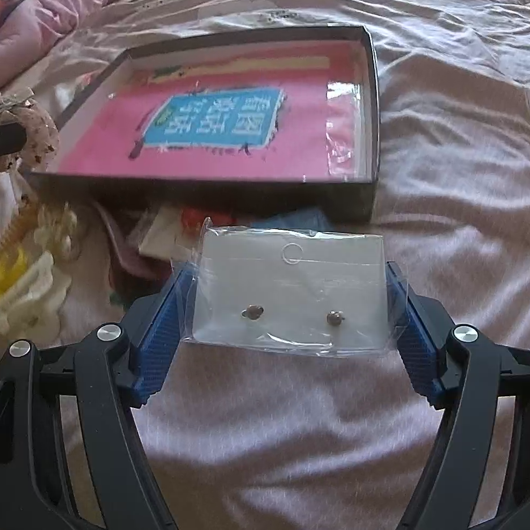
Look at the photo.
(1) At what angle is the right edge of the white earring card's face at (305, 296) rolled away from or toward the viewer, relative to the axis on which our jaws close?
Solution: toward by 3 degrees
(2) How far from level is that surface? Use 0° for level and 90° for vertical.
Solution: 14 degrees
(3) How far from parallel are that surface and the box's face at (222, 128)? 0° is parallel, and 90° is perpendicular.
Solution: 13 degrees
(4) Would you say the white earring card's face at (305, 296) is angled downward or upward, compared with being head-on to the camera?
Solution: up
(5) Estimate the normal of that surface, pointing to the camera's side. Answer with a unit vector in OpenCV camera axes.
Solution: (-0.12, -0.26, -0.96)
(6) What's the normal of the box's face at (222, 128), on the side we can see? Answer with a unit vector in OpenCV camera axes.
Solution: (-0.17, -0.46, -0.87)
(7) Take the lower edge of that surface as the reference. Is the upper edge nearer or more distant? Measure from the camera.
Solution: more distant
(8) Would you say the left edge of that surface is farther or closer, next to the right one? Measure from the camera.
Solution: farther
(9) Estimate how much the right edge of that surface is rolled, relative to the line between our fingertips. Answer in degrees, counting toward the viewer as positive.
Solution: 7
